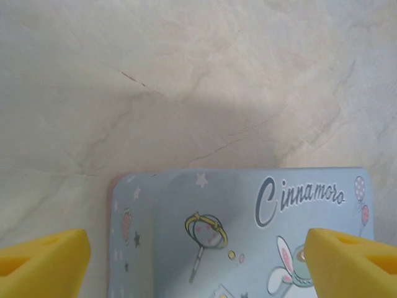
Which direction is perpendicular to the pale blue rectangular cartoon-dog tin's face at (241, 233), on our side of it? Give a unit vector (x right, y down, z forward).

x=0.56, y=-0.07, z=-0.83

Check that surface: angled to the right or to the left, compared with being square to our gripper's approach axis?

Right

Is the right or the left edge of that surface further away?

Right

